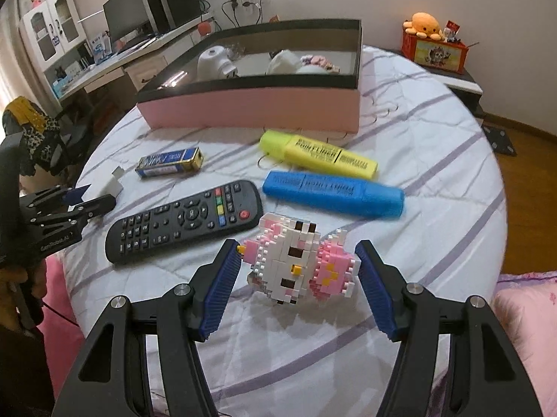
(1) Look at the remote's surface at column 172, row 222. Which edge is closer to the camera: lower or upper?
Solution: the lower edge
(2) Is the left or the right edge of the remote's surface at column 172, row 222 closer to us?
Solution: the right edge
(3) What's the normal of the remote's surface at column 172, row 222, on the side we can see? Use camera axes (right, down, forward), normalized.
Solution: (-0.16, -0.55, -0.82)
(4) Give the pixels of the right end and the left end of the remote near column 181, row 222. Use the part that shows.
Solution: column 262, row 198 and column 102, row 246
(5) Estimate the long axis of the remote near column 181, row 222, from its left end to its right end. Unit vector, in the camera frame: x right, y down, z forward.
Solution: (0.96, -0.29, 0.02)
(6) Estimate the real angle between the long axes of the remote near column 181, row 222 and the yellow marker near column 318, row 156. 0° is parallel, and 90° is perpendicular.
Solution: 45 degrees
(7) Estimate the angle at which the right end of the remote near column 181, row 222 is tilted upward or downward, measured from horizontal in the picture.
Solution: upward by 17 degrees
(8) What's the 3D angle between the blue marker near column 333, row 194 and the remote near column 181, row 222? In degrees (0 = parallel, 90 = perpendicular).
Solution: 36 degrees
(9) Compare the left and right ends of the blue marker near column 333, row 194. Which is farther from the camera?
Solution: the left end
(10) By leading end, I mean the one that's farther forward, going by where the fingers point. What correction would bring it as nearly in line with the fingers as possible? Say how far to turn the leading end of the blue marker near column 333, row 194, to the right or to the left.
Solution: turn it to the right by 69 degrees
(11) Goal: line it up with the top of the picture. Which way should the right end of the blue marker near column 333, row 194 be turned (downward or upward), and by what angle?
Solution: turn it upward by 9 degrees
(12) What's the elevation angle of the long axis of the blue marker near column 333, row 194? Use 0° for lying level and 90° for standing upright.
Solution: 2 degrees
